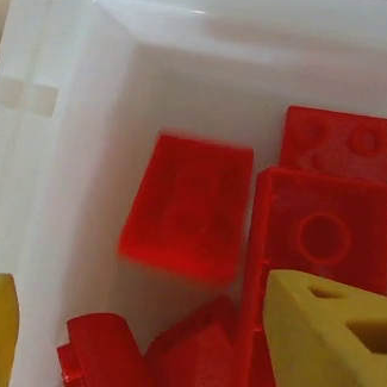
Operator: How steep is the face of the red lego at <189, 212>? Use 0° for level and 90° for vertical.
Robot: 11°.
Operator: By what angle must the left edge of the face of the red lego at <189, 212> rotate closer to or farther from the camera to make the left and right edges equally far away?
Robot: Turn it closer to the camera by 7°.
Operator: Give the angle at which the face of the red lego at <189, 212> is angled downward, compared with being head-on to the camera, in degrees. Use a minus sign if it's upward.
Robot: -7
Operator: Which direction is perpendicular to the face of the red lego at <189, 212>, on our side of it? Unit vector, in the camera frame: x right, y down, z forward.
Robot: [-0.12, -0.16, -0.98]
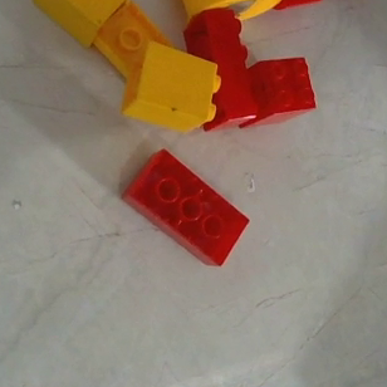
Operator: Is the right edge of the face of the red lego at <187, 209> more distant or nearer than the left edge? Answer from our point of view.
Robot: More distant.
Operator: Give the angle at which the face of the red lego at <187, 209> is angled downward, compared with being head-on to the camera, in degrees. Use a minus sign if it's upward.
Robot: 0
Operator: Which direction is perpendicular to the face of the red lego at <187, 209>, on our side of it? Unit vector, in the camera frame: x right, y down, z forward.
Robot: [0.31, -0.03, -0.95]
